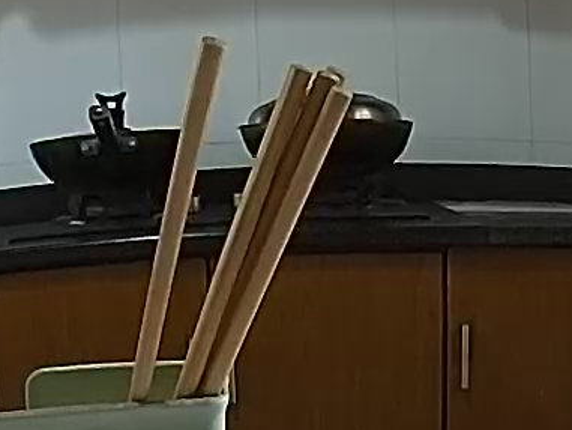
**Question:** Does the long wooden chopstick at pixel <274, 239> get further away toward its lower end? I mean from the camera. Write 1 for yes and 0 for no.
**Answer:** 1

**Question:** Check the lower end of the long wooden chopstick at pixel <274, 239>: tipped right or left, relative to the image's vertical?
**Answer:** left

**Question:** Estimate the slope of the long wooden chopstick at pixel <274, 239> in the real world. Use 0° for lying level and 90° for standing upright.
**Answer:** 60 degrees

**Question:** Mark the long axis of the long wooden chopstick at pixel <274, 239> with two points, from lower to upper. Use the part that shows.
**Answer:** <208, 396> and <342, 84>

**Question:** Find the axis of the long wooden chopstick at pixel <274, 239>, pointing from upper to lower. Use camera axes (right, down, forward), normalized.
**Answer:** x=-0.37, y=0.87, z=0.33

